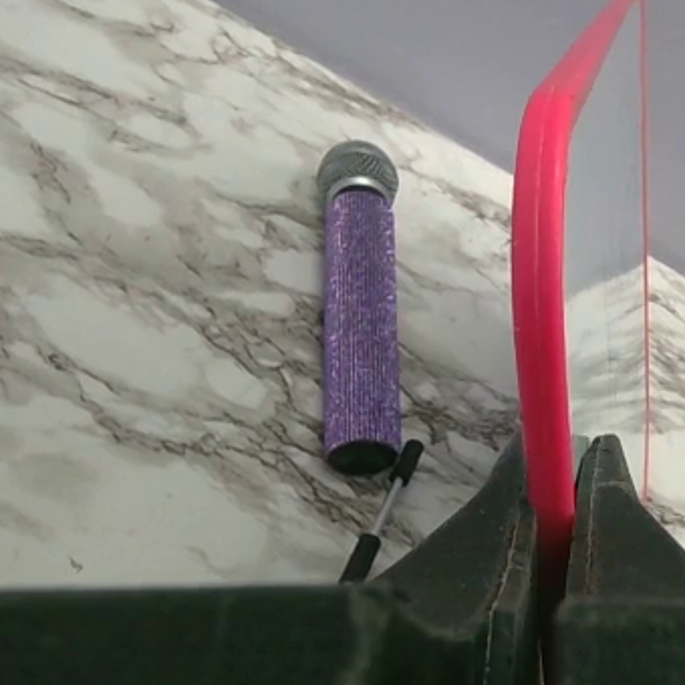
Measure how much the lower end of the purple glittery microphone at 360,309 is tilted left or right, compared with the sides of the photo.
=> 1° right
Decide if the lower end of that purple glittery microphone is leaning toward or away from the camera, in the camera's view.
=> toward
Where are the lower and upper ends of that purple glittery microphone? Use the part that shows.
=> 364,474 and 357,141
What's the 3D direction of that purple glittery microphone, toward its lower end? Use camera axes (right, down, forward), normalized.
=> [0.00, 0.77, -0.64]
